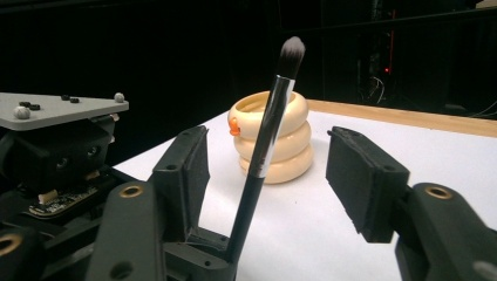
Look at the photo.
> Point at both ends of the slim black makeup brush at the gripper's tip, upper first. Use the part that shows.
x=297, y=37 and x=229, y=262
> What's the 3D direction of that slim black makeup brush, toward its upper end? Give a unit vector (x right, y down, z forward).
x=0.25, y=-0.91, z=-0.32
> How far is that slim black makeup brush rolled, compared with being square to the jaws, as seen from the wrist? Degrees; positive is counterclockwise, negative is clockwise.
-14
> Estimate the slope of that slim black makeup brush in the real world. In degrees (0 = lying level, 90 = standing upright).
63 degrees
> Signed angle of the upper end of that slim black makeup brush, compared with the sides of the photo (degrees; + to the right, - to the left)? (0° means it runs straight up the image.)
17
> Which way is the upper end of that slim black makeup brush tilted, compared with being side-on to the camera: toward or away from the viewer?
toward
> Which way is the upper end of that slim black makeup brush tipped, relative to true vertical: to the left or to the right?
right
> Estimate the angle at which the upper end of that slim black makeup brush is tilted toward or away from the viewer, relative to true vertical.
6 degrees away
